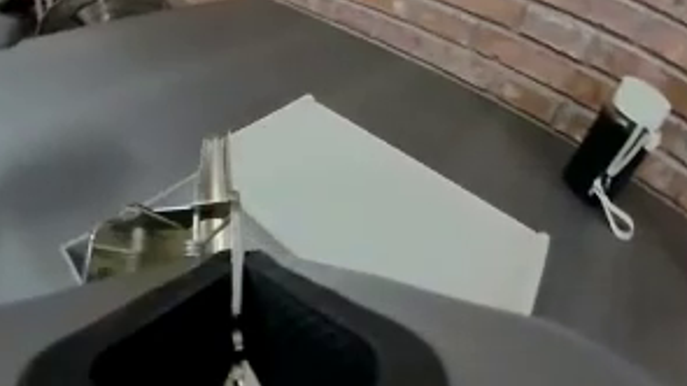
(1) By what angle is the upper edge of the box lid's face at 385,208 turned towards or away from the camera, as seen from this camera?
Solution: Away from the camera by 39°.
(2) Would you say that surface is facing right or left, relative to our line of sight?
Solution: Right.
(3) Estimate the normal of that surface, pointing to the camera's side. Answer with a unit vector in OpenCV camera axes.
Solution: x=0.24, y=-0.62, z=-0.75
